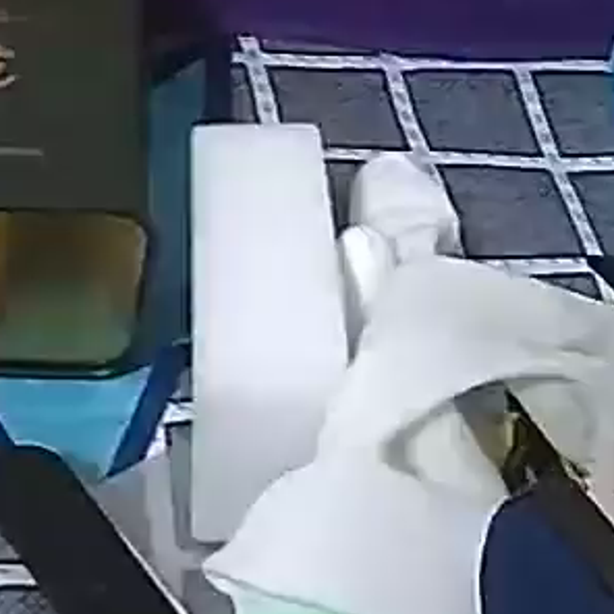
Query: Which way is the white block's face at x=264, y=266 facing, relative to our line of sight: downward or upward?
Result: Up
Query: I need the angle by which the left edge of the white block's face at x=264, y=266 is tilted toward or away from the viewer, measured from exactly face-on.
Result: Toward by 5°
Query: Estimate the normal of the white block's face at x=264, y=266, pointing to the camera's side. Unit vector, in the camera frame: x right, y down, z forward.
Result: x=0.09, y=-0.66, z=-0.75
